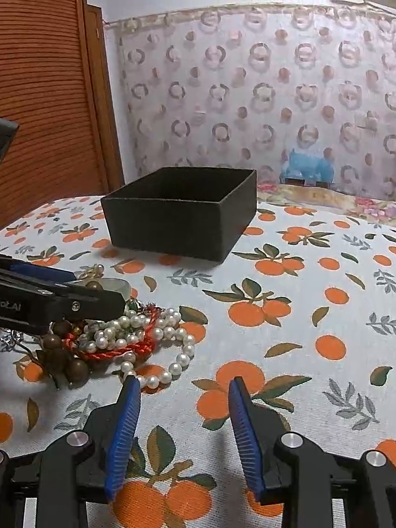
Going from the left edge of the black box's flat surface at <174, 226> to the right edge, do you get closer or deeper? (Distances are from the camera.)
closer
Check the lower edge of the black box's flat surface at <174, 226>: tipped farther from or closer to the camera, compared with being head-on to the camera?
farther from the camera
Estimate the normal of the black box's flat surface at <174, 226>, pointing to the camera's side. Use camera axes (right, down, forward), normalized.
[-0.40, 0.52, -0.76]
